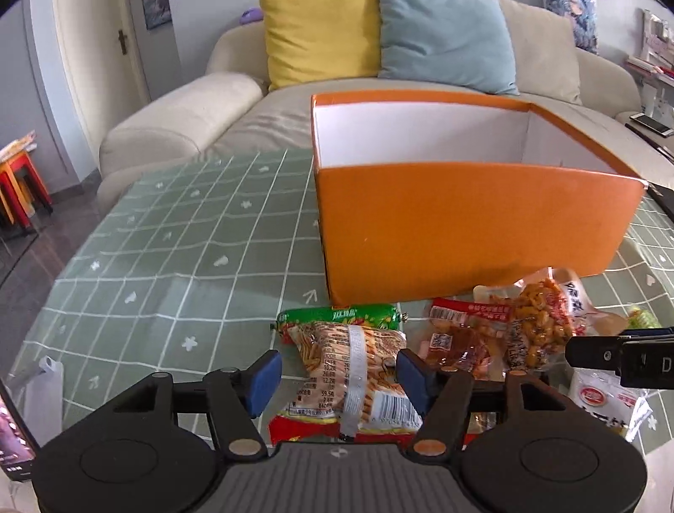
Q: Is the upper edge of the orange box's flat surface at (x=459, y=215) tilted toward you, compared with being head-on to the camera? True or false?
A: True.
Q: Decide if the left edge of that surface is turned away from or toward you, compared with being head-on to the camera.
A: Toward me.
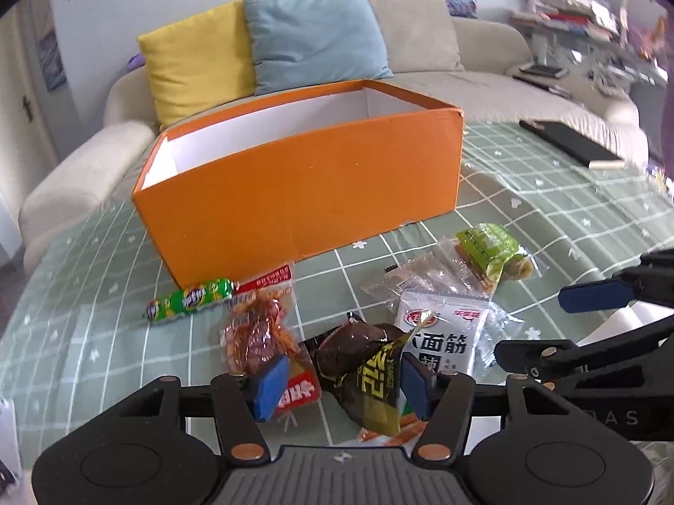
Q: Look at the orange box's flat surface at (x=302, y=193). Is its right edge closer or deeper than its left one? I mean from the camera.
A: Deeper.
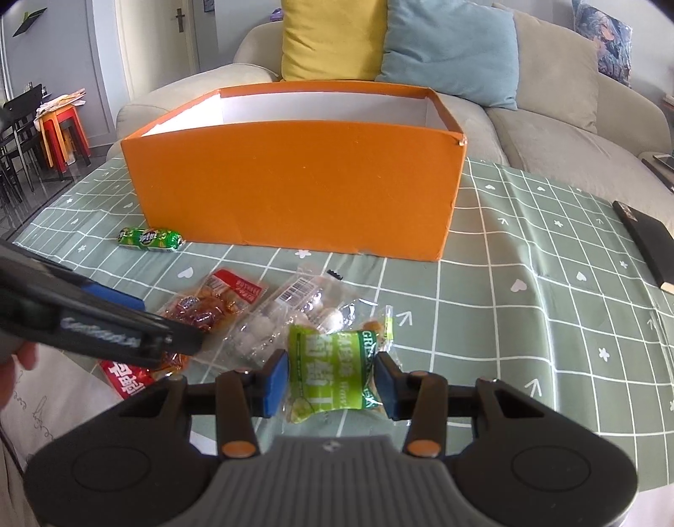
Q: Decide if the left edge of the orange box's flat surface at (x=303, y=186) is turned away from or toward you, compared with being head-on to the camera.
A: Away from me.
